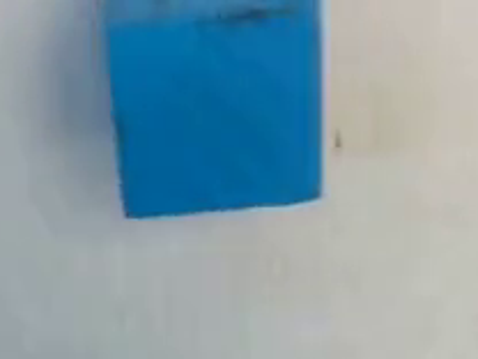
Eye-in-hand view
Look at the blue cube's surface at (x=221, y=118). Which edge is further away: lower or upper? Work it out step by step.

Normal (right, down, forward): (0.01, 0.46, -0.89)
Result: lower

